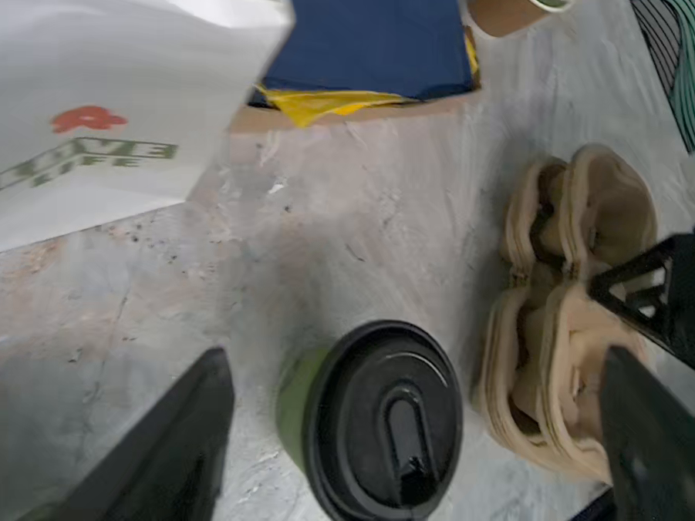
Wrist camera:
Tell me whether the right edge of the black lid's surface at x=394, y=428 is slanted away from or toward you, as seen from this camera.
away

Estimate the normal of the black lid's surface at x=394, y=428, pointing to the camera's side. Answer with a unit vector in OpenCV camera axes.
[0.37, -0.14, -0.92]

